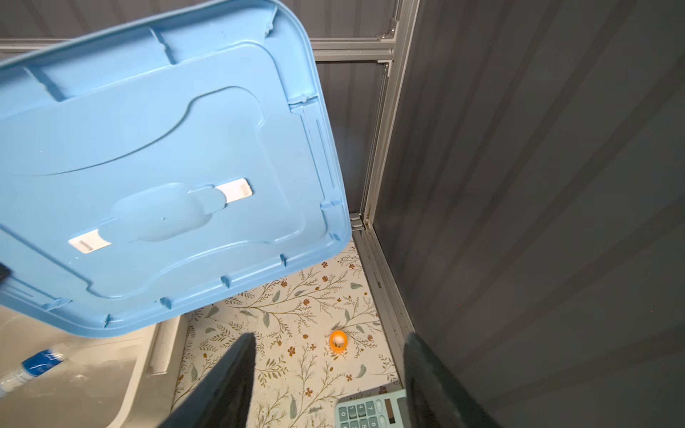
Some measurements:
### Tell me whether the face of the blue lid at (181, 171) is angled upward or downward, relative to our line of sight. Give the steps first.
Normal (right, down, forward): [0.26, 0.61, -0.75]
Result: down

